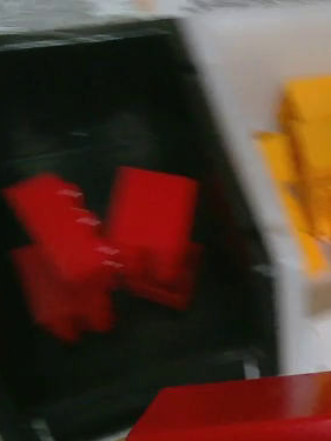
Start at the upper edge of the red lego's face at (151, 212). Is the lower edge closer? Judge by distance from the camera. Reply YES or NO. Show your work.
Normal (right, down, forward): [-0.05, -0.46, -0.89]
Result: YES
